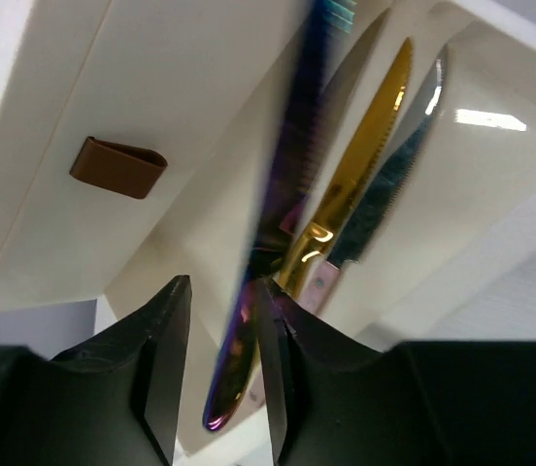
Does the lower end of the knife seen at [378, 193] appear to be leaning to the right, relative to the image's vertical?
no
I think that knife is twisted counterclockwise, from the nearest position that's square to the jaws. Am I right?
no
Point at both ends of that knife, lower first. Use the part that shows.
[310, 311] and [458, 52]
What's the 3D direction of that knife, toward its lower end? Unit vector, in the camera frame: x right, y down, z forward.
x=-0.42, y=0.86, z=0.27
